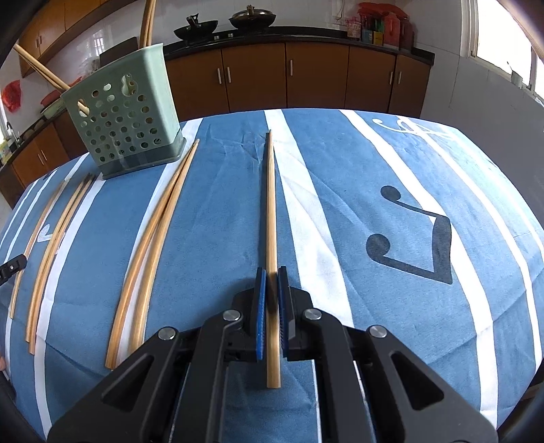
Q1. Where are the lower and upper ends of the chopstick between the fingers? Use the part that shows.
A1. x=273, y=388 and x=270, y=131

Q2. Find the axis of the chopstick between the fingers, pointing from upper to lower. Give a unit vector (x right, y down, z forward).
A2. [0.01, 0.77, -0.64]

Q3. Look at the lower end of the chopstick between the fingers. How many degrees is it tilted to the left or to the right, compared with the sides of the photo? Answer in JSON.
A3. {"direction": "right", "degrees": 1}

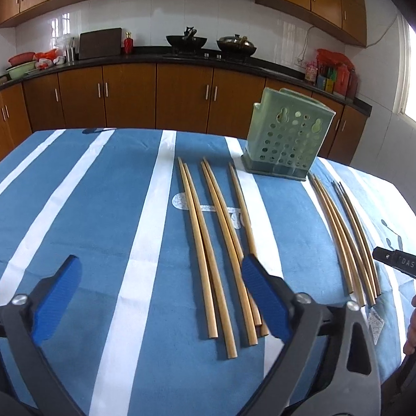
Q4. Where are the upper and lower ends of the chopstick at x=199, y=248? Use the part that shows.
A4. x=180, y=157 and x=214, y=338

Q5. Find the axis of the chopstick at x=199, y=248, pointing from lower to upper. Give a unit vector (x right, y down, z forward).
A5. [-0.20, -0.69, 0.69]

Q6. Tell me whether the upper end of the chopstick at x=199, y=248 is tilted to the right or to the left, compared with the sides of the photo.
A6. left

